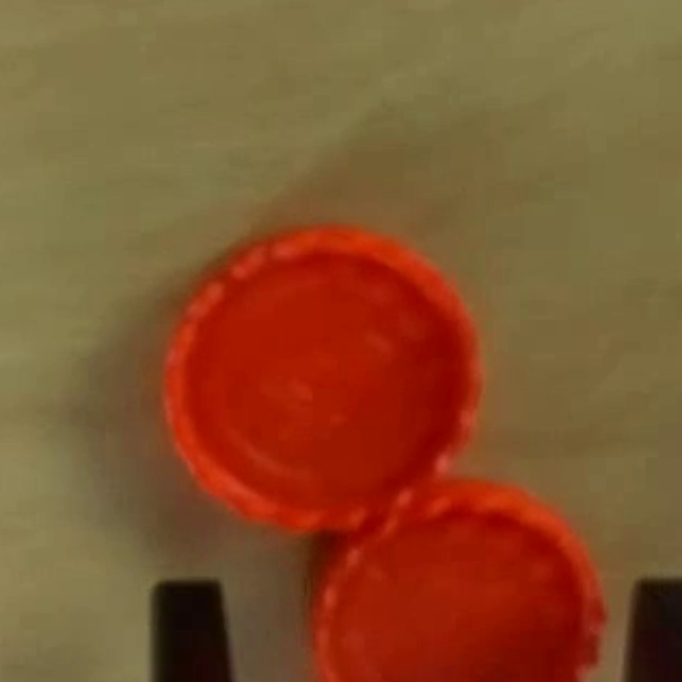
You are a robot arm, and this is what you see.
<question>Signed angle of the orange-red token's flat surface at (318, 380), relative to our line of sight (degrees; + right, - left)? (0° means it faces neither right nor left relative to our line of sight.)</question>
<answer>6</answer>
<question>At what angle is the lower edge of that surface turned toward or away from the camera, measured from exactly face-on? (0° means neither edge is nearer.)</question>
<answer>away by 16 deg</answer>
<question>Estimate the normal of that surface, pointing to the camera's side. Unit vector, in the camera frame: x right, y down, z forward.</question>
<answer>x=0.11, y=0.26, z=-0.96</answer>
